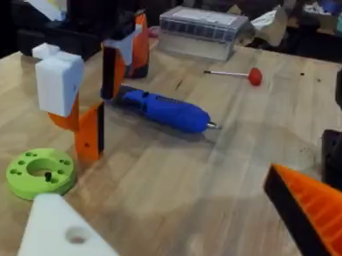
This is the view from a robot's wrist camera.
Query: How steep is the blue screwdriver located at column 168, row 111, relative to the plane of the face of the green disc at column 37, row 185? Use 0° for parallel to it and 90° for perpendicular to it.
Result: 0 degrees
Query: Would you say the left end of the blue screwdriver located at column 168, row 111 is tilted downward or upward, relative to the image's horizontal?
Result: up
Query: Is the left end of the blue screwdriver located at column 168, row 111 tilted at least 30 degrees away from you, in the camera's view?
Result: no
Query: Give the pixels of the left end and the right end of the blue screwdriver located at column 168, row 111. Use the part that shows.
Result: column 117, row 93 and column 220, row 129
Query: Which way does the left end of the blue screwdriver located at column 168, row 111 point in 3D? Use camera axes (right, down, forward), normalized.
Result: x=-0.89, y=-0.34, z=0.31
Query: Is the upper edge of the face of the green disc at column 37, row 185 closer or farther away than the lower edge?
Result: farther away
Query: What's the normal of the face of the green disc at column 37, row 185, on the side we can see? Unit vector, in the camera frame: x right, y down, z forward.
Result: x=0.12, y=-0.83, z=-0.54
